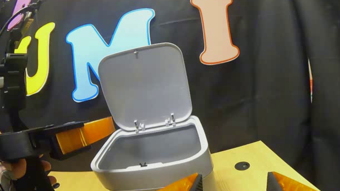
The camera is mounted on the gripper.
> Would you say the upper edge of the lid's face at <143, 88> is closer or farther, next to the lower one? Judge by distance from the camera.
closer
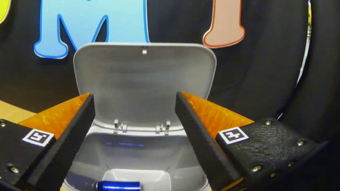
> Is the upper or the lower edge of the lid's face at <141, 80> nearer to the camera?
upper
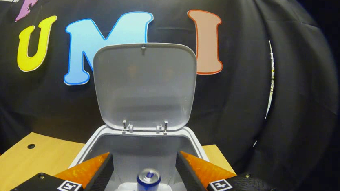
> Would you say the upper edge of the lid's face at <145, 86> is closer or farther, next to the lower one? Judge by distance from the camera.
closer
